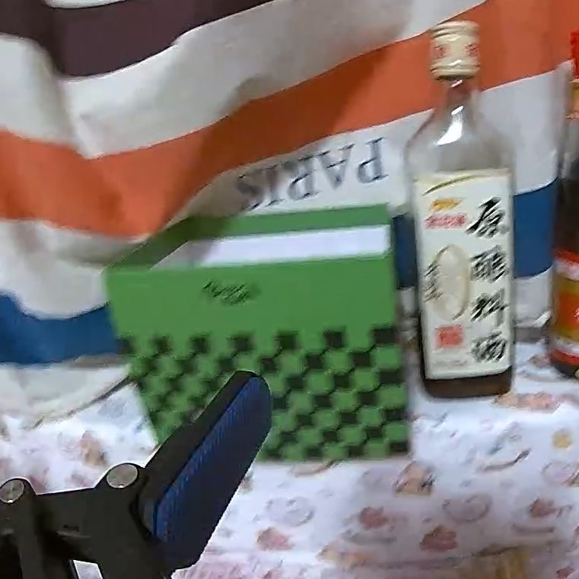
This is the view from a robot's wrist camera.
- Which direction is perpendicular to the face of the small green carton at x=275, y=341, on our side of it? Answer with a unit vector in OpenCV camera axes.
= (-0.18, 0.36, -0.91)
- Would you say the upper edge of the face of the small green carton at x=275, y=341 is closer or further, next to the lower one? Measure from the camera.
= Closer
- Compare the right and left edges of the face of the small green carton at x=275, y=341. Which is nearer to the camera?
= Right
